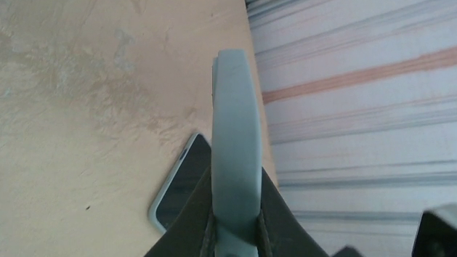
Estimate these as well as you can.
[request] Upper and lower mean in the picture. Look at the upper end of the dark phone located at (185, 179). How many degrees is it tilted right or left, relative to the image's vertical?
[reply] right by 29°
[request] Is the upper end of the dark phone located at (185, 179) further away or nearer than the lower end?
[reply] further away
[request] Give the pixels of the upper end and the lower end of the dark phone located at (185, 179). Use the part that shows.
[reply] (208, 138) and (159, 225)
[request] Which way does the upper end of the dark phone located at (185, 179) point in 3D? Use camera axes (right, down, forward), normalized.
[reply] [0.34, -0.67, 0.66]
